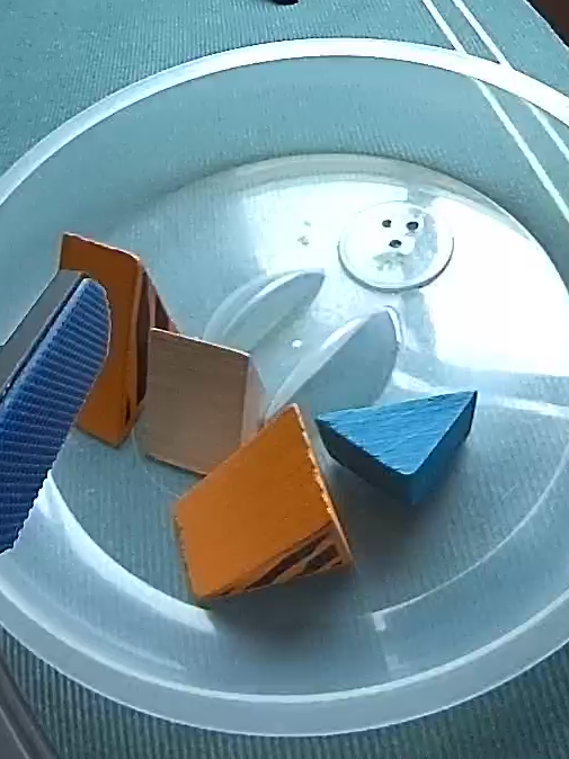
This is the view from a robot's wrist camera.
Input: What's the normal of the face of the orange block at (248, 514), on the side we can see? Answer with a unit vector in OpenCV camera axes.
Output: [-0.78, -0.07, -0.63]
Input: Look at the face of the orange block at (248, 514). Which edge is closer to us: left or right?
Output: The right edge
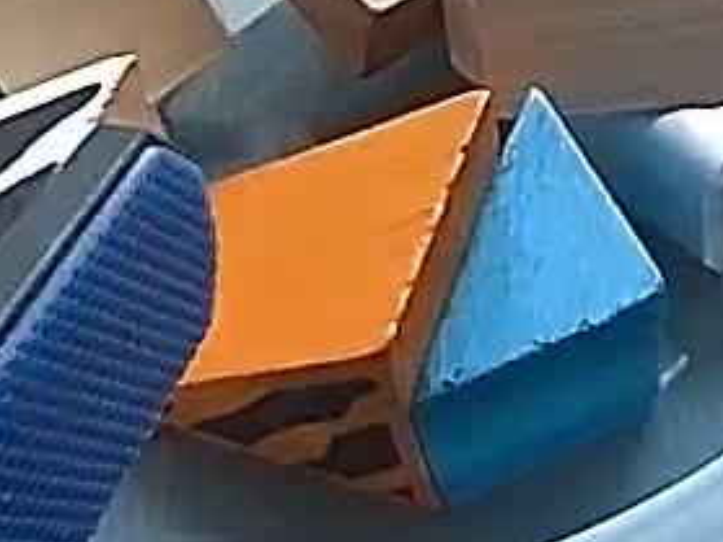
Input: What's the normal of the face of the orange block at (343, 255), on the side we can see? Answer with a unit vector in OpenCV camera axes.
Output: [-0.70, -0.51, -0.50]
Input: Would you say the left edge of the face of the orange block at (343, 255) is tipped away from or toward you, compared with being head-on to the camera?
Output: Away from me
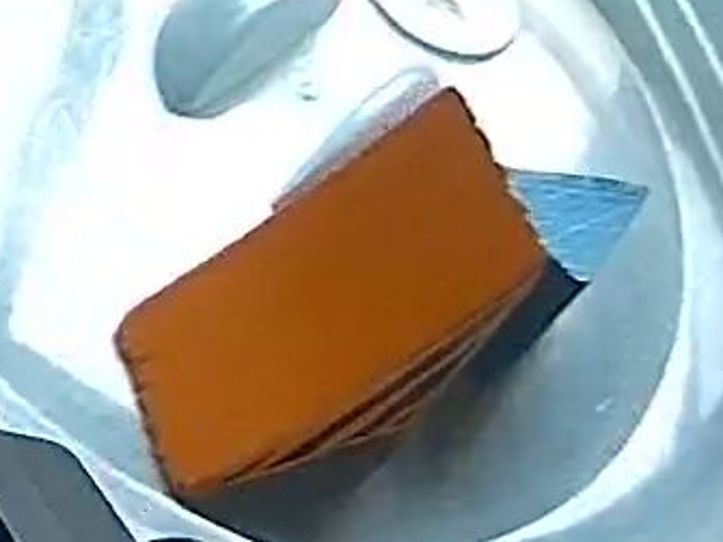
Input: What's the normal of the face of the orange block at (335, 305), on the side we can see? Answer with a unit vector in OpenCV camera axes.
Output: [-0.29, -0.28, -0.91]
